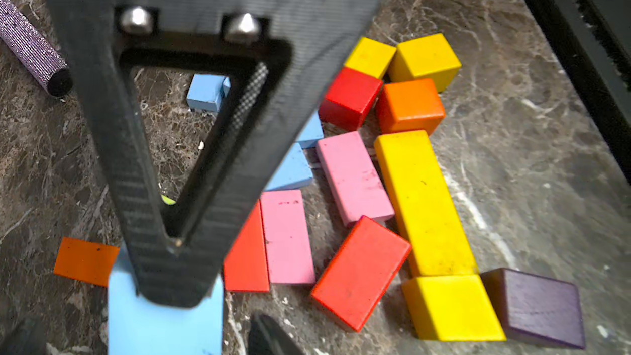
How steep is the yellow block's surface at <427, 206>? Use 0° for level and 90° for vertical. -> 0 degrees.
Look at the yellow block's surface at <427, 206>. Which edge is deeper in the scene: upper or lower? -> Upper.
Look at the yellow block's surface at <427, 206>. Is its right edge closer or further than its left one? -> Further.
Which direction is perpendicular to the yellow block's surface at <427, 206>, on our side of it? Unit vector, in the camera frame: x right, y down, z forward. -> [0.11, -0.36, -0.93]
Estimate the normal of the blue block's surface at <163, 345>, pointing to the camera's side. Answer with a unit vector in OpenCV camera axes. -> [0.29, 0.13, -0.95]
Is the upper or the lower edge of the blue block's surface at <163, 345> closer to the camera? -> Upper.
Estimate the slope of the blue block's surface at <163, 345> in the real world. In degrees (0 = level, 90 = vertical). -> 31 degrees.
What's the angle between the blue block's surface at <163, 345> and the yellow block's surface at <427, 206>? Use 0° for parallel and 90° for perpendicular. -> 31 degrees.
